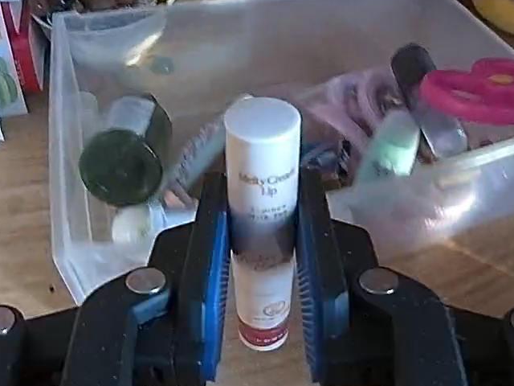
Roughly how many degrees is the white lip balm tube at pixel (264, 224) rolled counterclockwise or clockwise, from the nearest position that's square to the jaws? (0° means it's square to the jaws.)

1° CCW.

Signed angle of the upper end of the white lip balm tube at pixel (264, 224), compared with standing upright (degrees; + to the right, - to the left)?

-4

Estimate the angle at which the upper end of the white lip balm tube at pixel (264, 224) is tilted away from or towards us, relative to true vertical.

9° away.

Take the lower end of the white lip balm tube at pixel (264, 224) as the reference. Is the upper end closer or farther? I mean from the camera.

Closer.

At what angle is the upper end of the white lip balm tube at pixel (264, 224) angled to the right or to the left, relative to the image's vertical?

0°.

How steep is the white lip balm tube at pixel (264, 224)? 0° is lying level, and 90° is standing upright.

80°.

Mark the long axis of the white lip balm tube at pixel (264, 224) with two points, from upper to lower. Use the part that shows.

(264, 95) and (264, 351)

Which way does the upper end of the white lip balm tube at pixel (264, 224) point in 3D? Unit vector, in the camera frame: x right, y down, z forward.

(-0.01, -0.74, -0.67)

